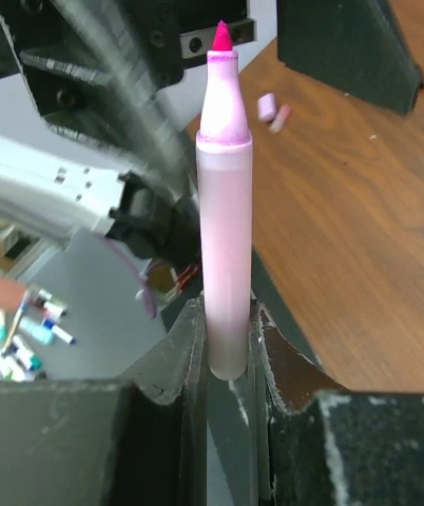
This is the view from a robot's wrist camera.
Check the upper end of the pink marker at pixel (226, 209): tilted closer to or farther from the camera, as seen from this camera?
Closer
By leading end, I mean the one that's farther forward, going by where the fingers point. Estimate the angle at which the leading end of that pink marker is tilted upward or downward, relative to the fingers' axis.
Up by 67 degrees
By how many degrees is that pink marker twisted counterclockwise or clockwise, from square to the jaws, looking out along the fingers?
CCW by 1 degree
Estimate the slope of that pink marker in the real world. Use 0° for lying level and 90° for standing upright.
42 degrees
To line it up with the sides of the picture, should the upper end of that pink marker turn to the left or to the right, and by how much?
Turn it right by 1 degree
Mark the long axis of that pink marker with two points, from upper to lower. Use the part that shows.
(222, 21) and (230, 380)
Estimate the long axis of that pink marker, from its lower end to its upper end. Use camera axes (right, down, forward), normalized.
[-0.04, -0.90, -0.44]
